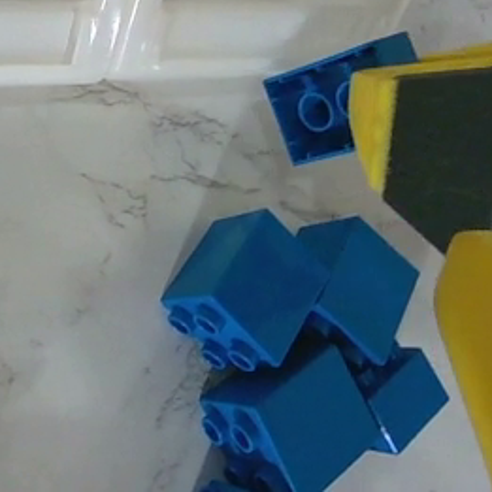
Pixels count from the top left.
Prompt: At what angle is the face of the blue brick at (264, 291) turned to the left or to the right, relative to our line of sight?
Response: 36° right

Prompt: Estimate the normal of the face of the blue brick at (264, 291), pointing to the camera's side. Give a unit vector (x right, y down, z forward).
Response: (0.57, -0.13, -0.81)

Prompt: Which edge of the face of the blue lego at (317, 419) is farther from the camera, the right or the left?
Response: right

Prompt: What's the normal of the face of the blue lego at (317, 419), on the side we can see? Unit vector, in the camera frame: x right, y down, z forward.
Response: (0.59, -0.11, -0.80)

